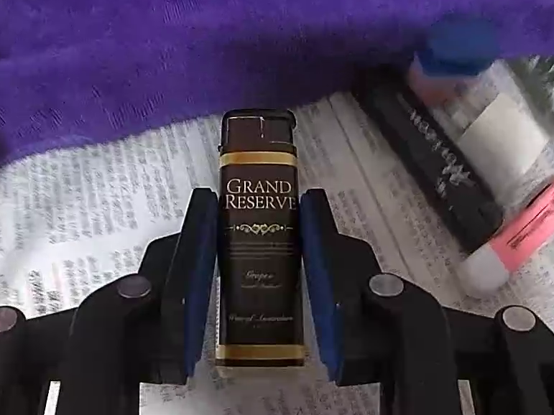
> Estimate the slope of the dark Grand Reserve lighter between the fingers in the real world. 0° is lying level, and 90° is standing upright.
0°
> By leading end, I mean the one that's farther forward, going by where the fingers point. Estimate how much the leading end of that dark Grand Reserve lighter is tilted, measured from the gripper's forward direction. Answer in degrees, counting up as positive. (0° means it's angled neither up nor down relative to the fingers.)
41
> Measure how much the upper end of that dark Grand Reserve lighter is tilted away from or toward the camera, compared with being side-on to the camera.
away by 16°
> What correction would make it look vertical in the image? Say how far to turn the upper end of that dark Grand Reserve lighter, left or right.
turn it right by 2°
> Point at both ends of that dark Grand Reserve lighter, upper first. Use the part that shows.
column 257, row 109 and column 264, row 367
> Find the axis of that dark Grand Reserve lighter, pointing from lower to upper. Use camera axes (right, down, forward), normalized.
x=-0.04, y=-0.95, z=0.32
